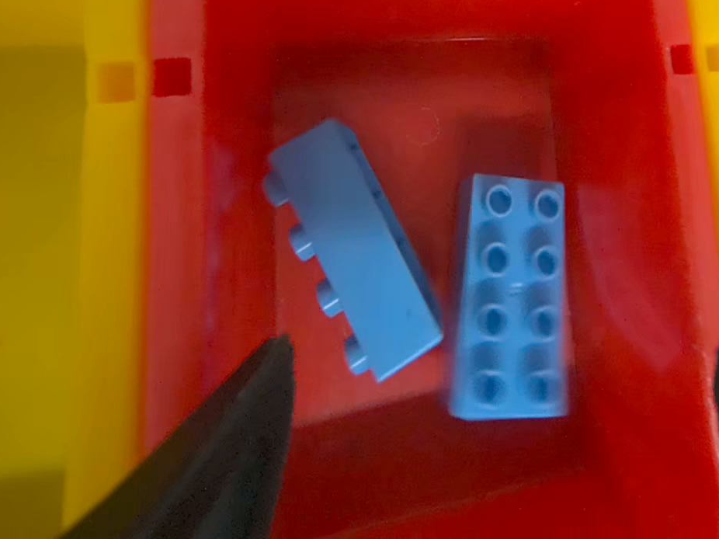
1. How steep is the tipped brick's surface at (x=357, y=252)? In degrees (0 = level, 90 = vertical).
4 degrees
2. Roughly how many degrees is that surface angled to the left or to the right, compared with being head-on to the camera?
4 degrees to the left
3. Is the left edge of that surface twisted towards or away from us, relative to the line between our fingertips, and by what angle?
11 degrees towards us
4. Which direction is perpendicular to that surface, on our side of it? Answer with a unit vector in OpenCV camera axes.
(-0.06, 0.16, -0.99)
